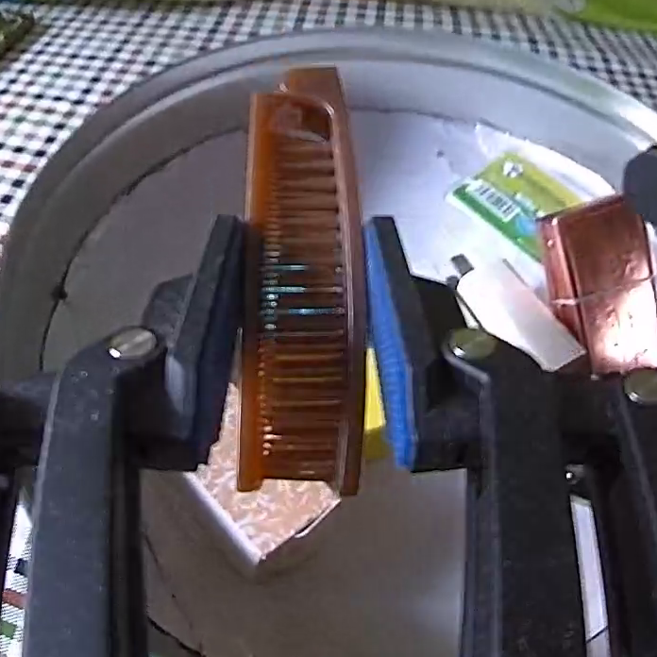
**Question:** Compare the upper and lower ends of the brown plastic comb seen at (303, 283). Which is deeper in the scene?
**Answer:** the upper end

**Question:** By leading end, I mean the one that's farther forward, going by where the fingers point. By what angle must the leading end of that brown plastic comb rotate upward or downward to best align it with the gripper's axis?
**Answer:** turn it 42° downward

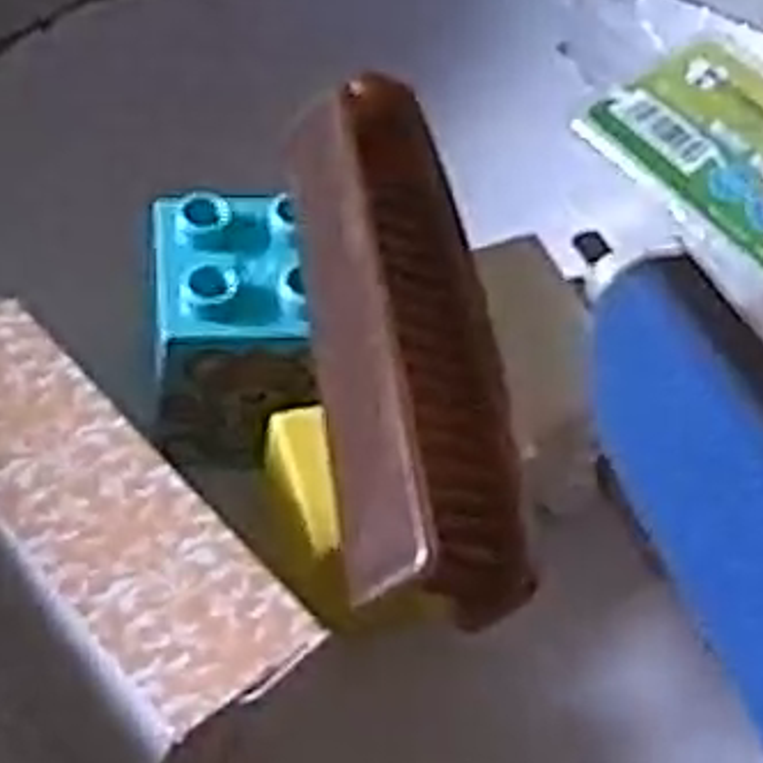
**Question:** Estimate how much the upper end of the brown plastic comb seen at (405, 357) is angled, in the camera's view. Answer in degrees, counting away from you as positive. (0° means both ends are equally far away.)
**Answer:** 32

